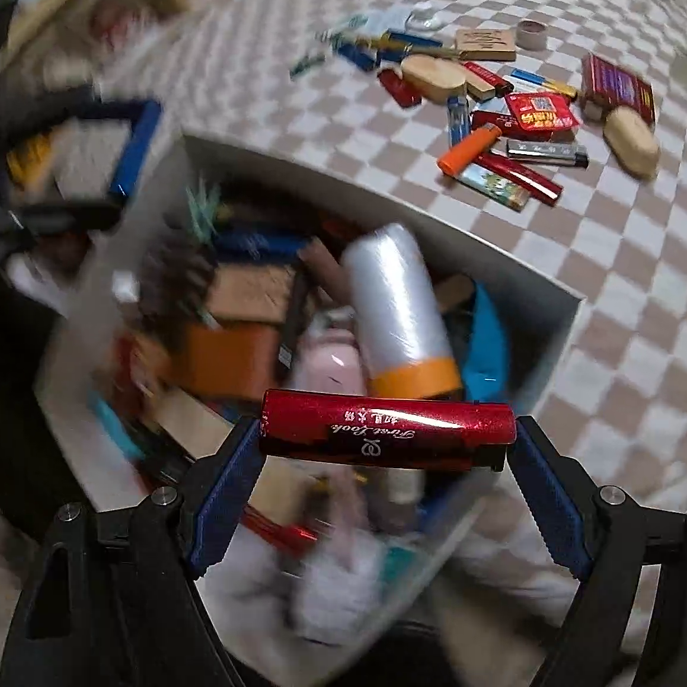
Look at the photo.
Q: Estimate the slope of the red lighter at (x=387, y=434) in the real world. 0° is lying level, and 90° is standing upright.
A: 7°
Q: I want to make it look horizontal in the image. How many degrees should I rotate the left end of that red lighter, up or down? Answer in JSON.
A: {"turn": "down", "degrees": 4}
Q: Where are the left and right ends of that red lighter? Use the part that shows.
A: (x=259, y=421) and (x=516, y=439)
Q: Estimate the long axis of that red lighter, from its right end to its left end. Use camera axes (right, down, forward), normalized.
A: (-0.99, -0.07, 0.16)
